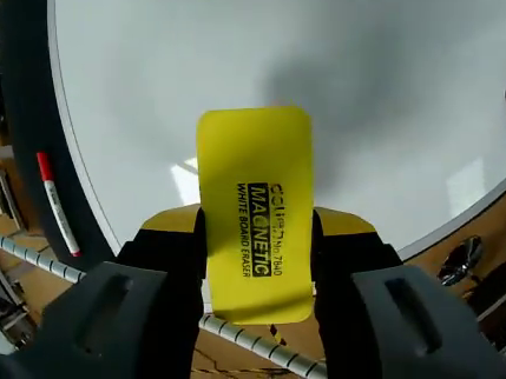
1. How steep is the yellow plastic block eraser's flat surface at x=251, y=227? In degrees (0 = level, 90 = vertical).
13°
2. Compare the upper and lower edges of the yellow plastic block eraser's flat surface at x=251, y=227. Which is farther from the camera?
the lower edge
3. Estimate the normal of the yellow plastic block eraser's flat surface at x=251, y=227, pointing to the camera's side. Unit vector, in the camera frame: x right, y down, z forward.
x=-0.01, y=0.15, z=-0.99
